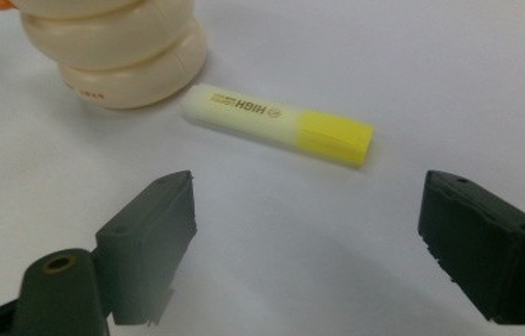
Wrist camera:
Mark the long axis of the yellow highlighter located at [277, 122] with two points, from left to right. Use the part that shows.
[183, 97] and [368, 147]
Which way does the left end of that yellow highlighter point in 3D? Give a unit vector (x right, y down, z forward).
[-0.89, -0.29, 0.35]
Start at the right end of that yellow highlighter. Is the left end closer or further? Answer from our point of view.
further
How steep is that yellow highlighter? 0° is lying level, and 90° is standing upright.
0 deg
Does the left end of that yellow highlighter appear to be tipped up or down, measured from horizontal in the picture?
up
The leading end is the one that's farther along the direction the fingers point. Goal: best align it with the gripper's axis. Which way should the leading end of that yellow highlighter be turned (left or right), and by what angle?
turn it 68 deg right
